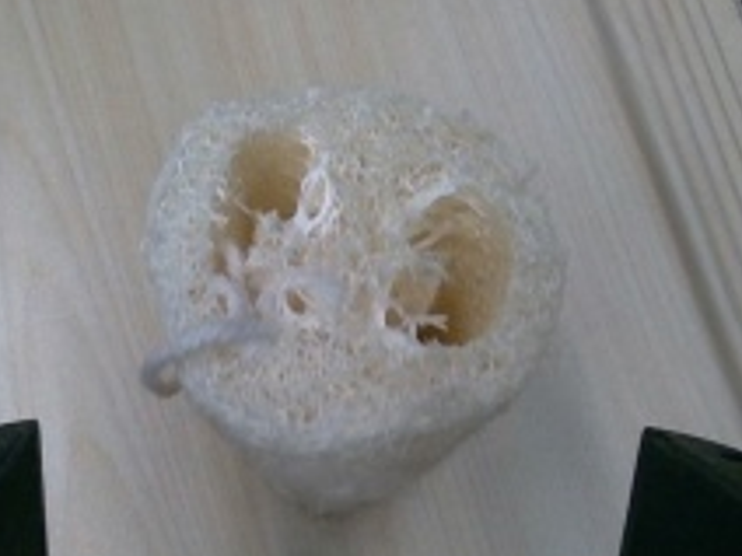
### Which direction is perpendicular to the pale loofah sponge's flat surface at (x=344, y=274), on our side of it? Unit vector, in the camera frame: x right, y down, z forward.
(0.21, -0.40, -0.89)

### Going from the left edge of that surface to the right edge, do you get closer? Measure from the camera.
No.

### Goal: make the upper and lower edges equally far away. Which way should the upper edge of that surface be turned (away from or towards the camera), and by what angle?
Turn it towards the camera by 24 degrees.

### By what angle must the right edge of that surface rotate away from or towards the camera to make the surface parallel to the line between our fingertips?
Turn it towards the camera by 4 degrees.

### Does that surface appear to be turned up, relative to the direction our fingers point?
Yes.

